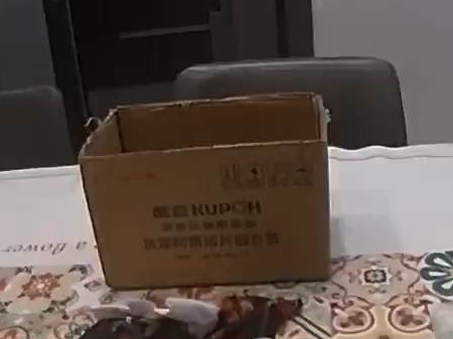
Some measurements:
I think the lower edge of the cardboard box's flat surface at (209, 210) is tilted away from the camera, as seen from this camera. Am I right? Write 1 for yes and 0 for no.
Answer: 1
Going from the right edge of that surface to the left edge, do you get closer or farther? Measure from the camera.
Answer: Farther
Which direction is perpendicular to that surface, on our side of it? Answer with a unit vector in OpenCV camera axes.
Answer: (-0.10, 0.43, -0.90)
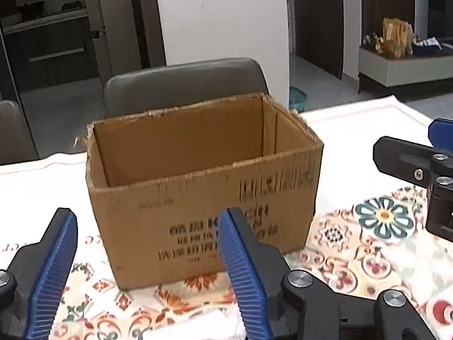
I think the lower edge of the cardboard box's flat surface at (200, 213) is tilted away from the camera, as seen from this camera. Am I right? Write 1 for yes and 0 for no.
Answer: 1
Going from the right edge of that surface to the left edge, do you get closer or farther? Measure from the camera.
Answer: Closer
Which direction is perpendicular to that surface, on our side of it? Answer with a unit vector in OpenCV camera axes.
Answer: (0.31, 0.55, -0.78)
